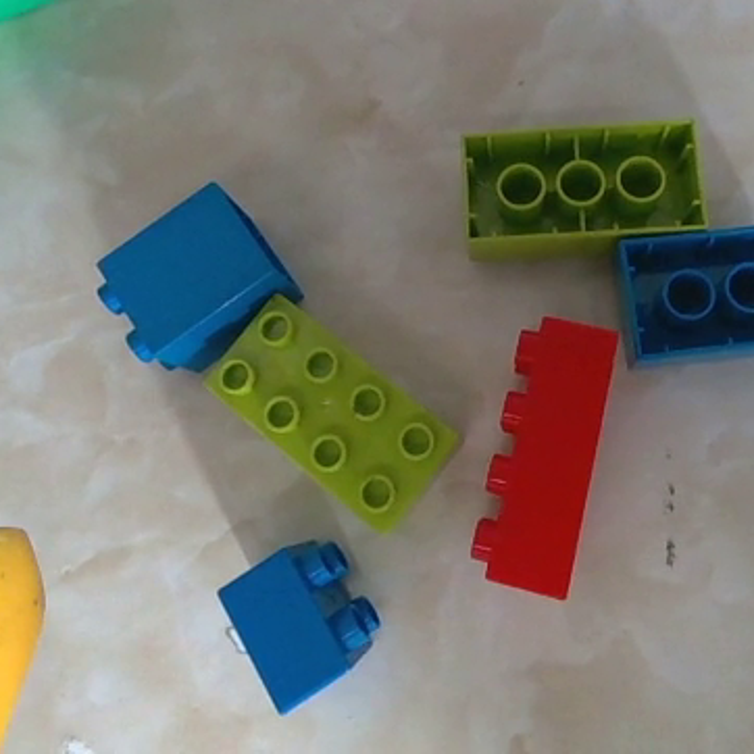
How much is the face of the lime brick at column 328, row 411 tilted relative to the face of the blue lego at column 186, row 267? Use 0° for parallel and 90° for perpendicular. 1°.
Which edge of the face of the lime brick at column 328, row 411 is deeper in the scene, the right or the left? Left.
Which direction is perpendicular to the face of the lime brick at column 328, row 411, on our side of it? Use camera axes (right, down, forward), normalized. [-0.14, -0.14, -0.98]
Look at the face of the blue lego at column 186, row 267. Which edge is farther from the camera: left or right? Left.
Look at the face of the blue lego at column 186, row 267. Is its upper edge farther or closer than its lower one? Farther.
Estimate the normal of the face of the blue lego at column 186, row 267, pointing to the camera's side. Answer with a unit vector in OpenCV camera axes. [-0.16, -0.15, -0.97]
